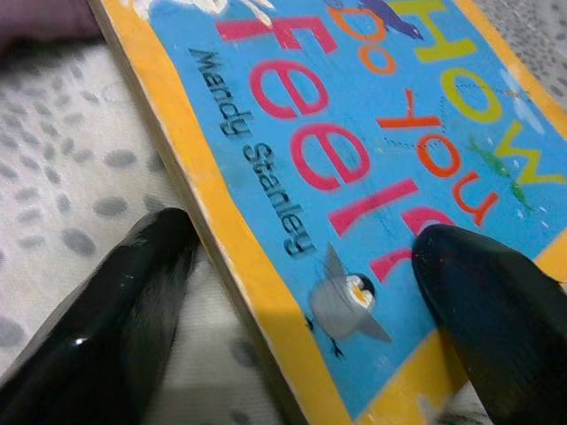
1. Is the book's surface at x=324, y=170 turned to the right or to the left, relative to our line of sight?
right
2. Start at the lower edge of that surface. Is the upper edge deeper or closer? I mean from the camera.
deeper
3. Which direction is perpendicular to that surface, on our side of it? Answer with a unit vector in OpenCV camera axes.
[0.30, -0.40, -0.87]
